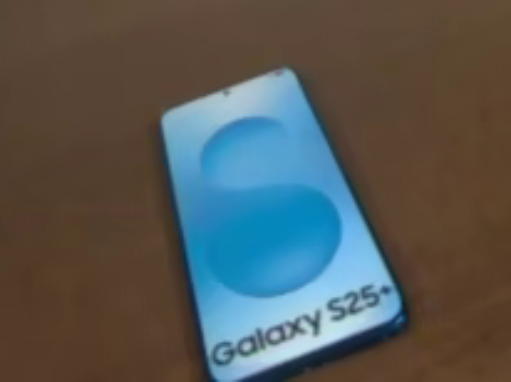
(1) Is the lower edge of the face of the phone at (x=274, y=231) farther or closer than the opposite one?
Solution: closer
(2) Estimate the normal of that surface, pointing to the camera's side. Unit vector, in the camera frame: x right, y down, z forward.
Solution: [-0.27, -0.67, -0.70]
